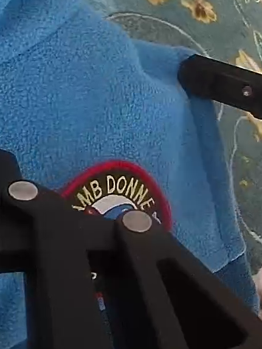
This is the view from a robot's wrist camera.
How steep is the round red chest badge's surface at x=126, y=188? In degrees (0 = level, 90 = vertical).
7°
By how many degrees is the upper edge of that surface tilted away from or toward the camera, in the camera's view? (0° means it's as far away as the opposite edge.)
Away from the camera by 1°
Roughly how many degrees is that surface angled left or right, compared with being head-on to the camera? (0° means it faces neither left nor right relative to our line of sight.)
Right by 35°
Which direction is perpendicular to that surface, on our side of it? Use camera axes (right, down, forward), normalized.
x=0.58, y=-0.04, z=-0.81
